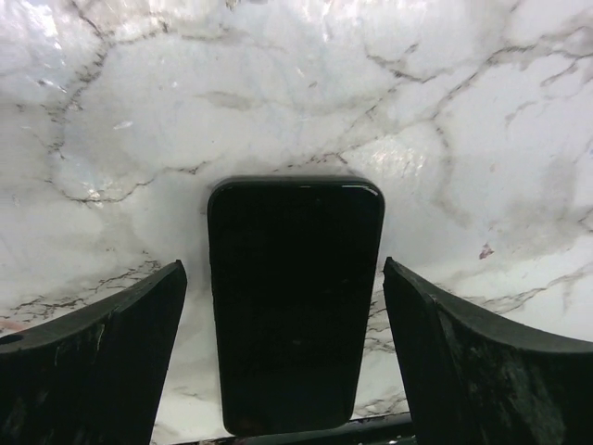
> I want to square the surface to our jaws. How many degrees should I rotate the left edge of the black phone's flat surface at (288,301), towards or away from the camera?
Turn it away from the camera by 8 degrees
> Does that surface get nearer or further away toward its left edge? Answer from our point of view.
Nearer
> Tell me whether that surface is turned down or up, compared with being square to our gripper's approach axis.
Up
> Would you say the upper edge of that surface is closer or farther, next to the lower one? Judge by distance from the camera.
Closer
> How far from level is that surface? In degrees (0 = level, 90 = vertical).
1 degree
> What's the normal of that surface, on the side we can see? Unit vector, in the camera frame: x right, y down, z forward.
(0.13, 0.41, -0.90)
